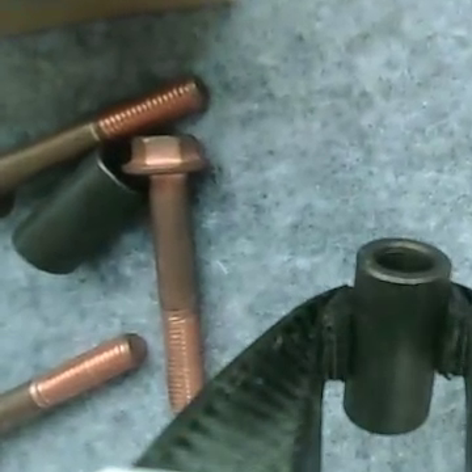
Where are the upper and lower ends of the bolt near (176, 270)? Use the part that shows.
(161, 136) and (190, 409)
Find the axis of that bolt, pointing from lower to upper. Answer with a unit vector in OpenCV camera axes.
(-0.09, -0.97, -0.23)
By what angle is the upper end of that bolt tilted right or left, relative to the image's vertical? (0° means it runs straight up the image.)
6° left
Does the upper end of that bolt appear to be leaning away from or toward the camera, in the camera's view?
Toward the camera
